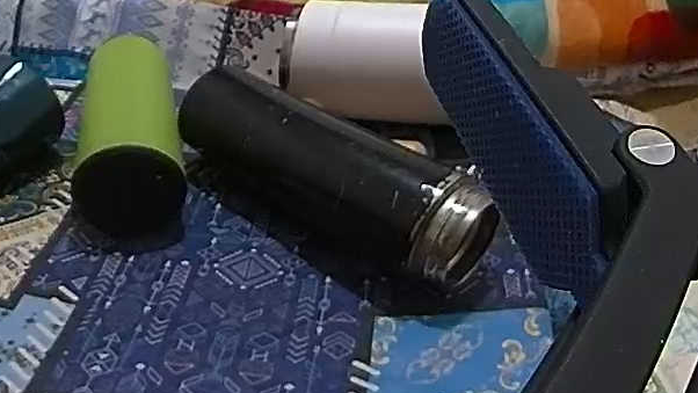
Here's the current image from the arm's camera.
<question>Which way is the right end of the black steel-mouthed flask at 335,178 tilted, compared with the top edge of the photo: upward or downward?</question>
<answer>down</answer>
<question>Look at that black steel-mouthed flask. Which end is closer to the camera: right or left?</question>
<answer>right</answer>
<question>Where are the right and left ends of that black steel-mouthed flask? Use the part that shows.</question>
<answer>481,260 and 191,87</answer>
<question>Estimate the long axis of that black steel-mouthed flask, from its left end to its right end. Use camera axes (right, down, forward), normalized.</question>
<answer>[0.74, 0.48, -0.47]</answer>
